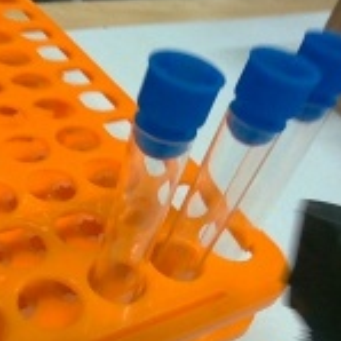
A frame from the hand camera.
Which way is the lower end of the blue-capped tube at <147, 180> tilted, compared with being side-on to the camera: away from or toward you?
Away from me

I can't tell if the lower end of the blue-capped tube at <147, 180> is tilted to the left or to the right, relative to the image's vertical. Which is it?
To the left

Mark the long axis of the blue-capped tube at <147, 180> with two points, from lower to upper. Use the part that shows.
<106, 299> and <190, 56>

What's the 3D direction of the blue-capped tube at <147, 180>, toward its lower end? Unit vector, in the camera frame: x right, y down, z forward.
[-0.27, 0.74, 0.62]

